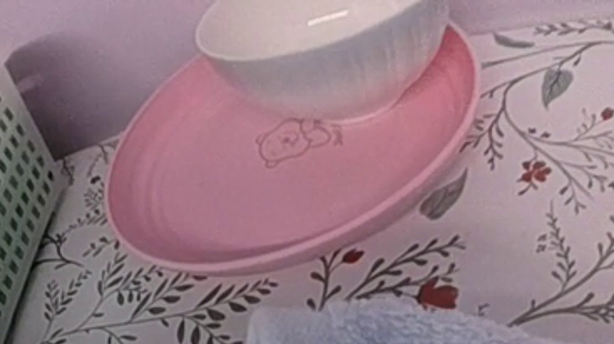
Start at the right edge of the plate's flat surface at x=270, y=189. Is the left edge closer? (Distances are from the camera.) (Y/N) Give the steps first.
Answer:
Normal (right, down, forward): (-0.35, -0.67, -0.65)
Result: N
